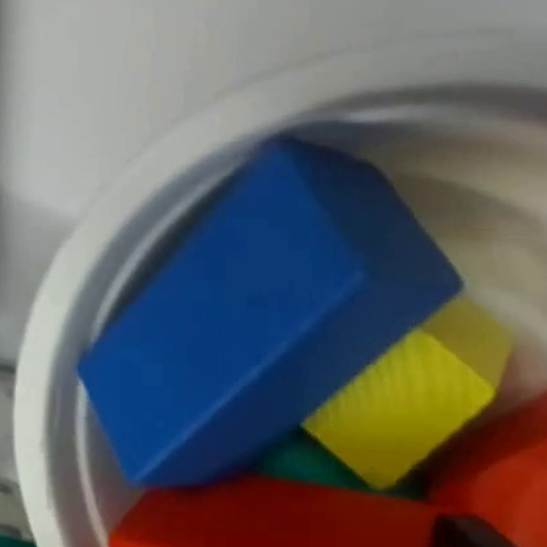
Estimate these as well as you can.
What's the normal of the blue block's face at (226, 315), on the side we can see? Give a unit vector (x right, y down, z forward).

x=-0.40, y=-0.23, z=-0.89

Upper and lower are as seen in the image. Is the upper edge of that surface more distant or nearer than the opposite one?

More distant

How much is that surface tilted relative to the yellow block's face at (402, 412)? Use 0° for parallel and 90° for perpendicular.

35 degrees

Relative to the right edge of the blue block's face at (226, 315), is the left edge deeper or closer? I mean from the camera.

Deeper

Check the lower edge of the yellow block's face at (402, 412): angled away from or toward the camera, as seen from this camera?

Away from the camera

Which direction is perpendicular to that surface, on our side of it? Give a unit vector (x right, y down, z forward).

x=-0.12, y=0.30, z=-0.95

